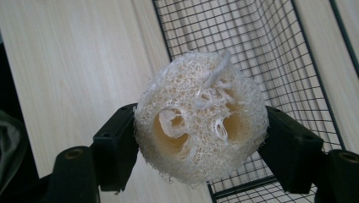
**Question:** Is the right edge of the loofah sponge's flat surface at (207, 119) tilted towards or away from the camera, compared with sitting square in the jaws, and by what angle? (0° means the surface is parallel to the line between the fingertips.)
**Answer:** 1 degree away from the camera

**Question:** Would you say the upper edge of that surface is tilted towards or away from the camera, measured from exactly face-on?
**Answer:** Towards the camera

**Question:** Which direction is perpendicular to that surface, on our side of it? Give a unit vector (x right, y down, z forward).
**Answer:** x=0.03, y=0.17, z=-0.99

